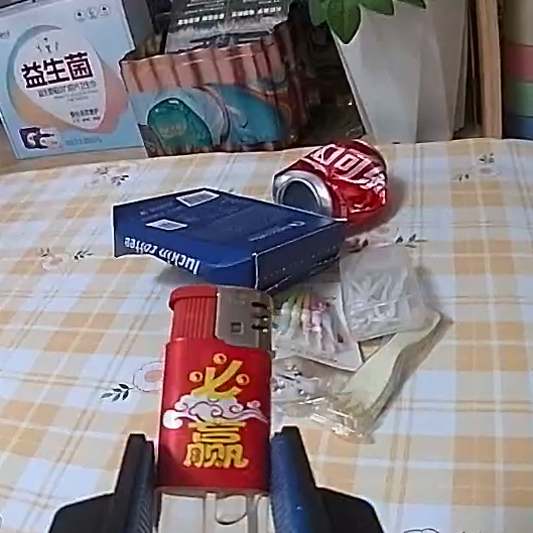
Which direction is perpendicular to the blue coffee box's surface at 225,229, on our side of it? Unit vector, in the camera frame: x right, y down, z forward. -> x=0.02, y=-0.93, z=-0.36
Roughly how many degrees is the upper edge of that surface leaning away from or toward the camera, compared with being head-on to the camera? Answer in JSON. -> {"direction": "away", "degrees": 72}
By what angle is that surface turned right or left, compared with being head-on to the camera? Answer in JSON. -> {"direction": "none", "degrees": 0}
